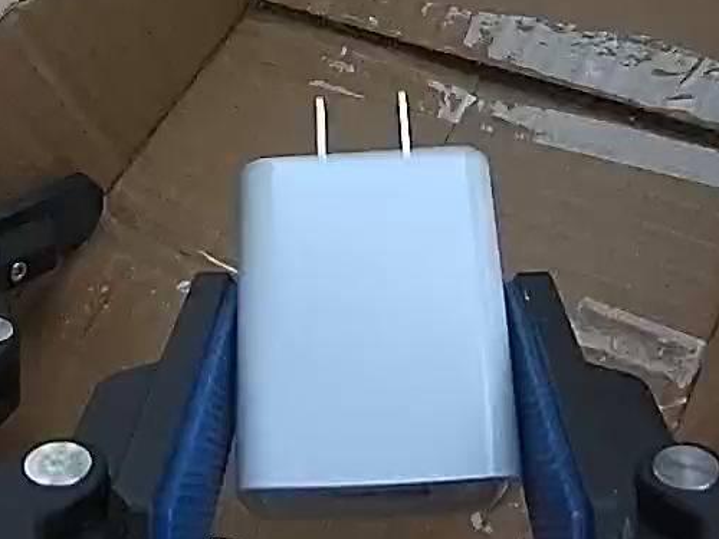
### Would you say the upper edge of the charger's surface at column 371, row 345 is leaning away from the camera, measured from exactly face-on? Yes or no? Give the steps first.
Normal (right, down, forward): [-0.07, -0.36, -0.93]
Result: Yes.

